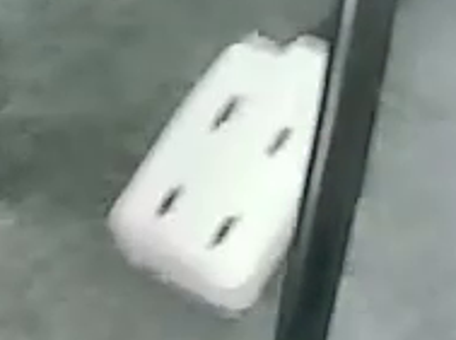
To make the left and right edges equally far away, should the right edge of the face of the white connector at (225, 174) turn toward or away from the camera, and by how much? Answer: turn it away from the camera by 4 degrees
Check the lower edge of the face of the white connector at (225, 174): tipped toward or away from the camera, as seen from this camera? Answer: toward
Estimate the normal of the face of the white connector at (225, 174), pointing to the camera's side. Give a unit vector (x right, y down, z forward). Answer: x=-0.06, y=-0.40, z=-0.91
